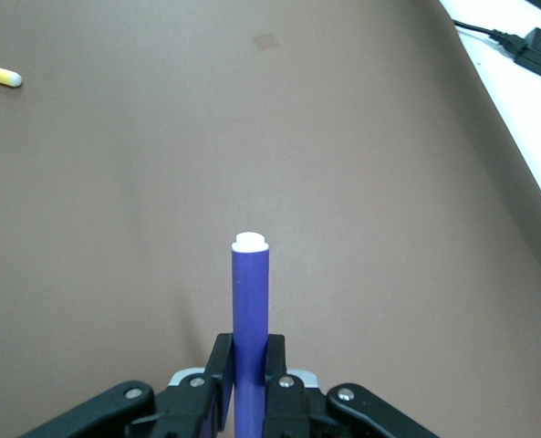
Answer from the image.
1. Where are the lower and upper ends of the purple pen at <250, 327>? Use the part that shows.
<248, 437> and <252, 232>
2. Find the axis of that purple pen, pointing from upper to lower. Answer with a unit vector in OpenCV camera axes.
[-0.03, 0.98, 0.18]
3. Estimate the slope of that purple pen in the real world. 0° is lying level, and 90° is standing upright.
26 deg
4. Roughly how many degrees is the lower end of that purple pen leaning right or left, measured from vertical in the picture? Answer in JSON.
{"direction": "left", "degrees": 1}
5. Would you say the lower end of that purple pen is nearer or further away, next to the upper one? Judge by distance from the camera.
Further away
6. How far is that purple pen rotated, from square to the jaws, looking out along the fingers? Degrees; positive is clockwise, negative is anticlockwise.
3
